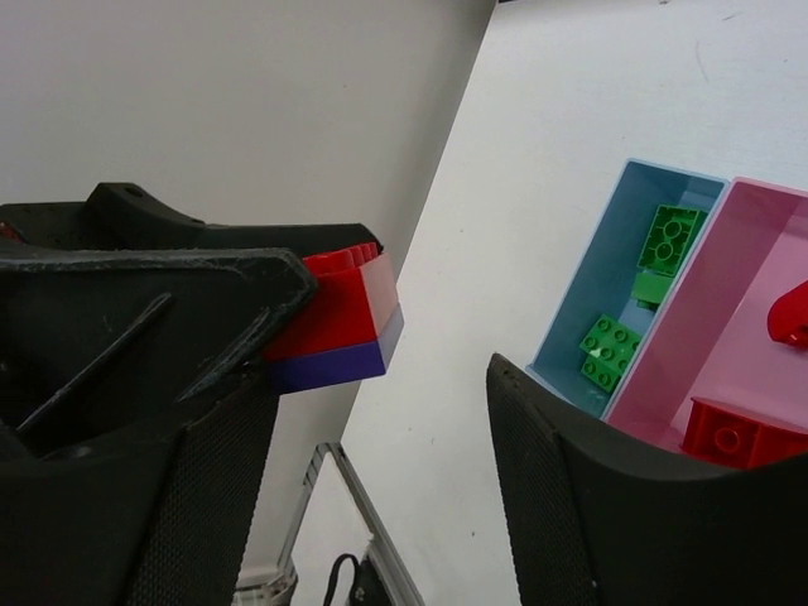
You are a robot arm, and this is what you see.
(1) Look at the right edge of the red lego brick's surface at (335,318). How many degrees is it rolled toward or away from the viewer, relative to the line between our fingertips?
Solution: toward by 5 degrees
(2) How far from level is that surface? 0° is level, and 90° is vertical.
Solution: 58 degrees
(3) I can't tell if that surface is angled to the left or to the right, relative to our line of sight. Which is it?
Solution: left
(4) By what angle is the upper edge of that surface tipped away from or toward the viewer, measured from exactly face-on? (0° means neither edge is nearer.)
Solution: toward by 14 degrees
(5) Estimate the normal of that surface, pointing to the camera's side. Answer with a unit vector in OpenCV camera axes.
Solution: [-0.09, 0.20, -0.98]
